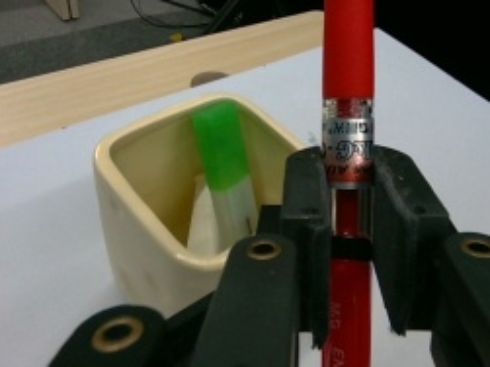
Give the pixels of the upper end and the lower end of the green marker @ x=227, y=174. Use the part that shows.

x=213, y=102 and x=241, y=246

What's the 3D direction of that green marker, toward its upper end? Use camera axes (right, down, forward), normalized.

[-0.18, -0.93, -0.33]

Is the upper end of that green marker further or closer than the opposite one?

closer

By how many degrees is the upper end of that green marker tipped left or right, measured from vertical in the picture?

11 deg left

